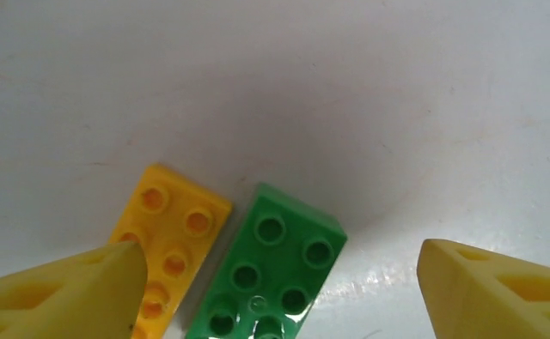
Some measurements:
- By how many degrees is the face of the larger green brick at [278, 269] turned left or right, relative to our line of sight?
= right by 2°
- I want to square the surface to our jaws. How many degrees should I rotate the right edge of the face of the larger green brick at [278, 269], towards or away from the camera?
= turn it towards the camera by 3°
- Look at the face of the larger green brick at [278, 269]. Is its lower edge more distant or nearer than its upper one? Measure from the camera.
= more distant
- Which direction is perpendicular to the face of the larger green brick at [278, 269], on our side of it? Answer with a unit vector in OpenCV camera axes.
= (0.03, 0.19, -0.98)
